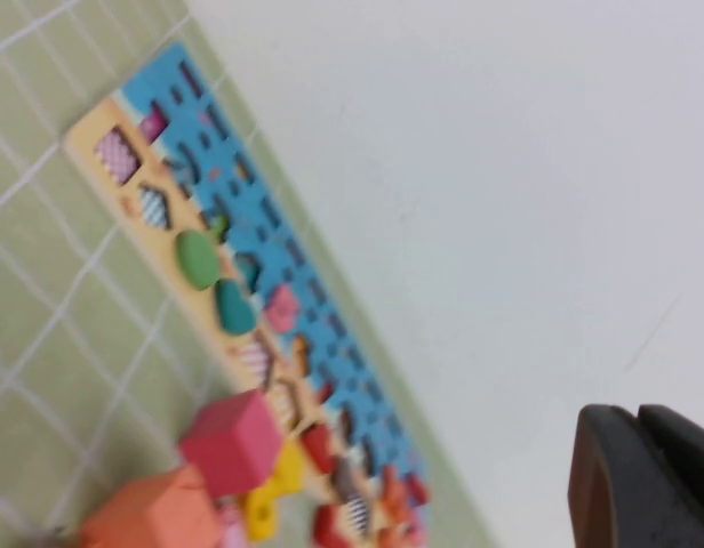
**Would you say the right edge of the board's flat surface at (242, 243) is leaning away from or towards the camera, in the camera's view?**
away

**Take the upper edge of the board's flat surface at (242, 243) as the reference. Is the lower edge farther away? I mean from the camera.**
no

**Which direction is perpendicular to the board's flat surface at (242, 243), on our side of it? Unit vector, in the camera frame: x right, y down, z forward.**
x=0.89, y=-0.32, z=-0.31

